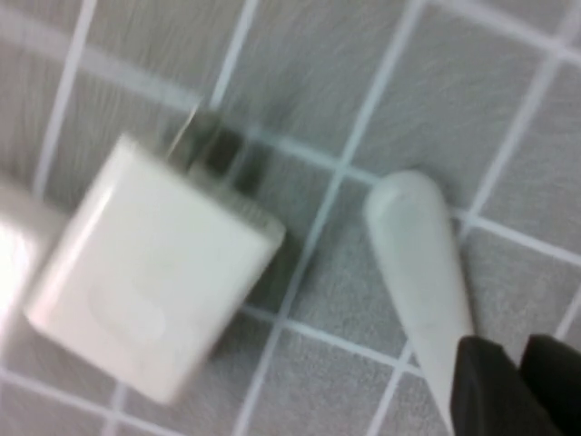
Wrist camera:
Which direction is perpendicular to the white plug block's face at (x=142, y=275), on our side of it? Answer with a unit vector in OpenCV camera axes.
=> (-0.04, 0.22, -0.97)
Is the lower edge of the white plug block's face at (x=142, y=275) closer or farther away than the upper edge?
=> farther away
